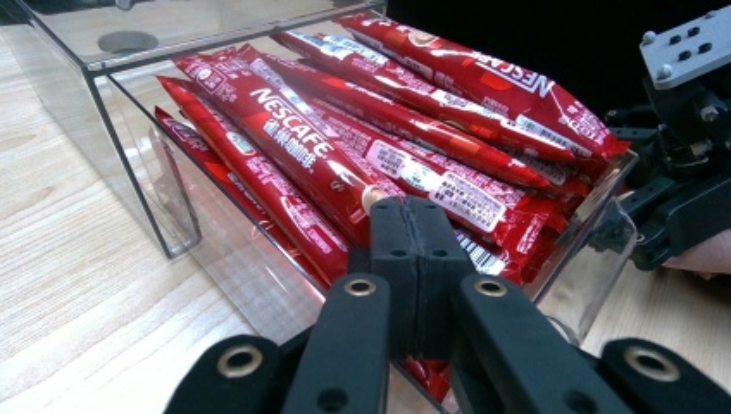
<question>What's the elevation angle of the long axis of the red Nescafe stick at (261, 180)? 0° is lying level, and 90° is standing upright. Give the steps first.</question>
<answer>Ends: lower (345, 272); upper (164, 73)
Axis, upper to lower (right, down, forward): x=0.67, y=0.65, z=-0.37
Up: x=0.14, y=-0.67, z=-0.73
Result: 4°</answer>
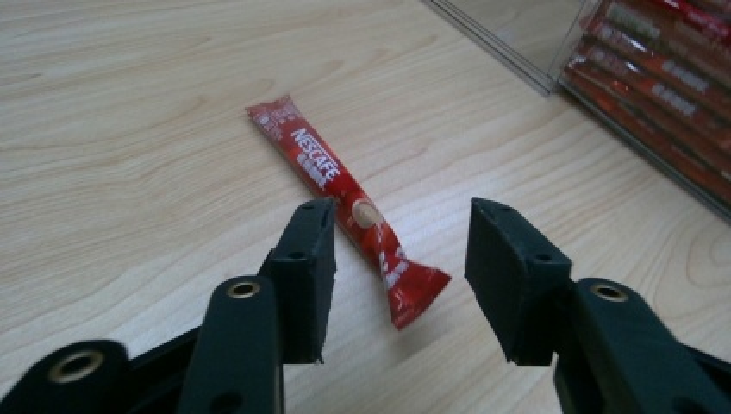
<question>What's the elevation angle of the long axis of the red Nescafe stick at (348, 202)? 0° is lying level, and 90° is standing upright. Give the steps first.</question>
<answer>Ends: upper (265, 95); lower (429, 307)
Axis, lower to upper (right, down, forward): x=-0.55, y=-0.69, z=0.47
Up: x=0.10, y=-0.60, z=-0.80
Result: 1°</answer>
